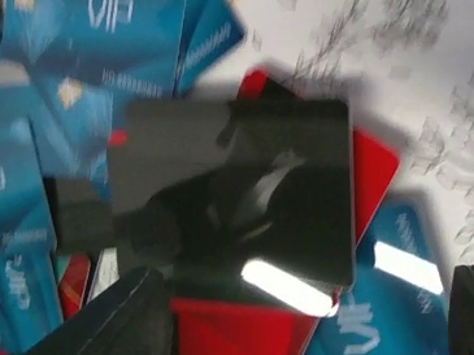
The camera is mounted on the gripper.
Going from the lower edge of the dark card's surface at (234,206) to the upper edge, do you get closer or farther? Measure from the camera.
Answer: closer
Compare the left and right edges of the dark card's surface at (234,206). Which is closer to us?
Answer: the right edge
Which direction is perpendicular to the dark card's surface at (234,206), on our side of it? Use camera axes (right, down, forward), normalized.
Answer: (-0.58, 0.18, -0.79)
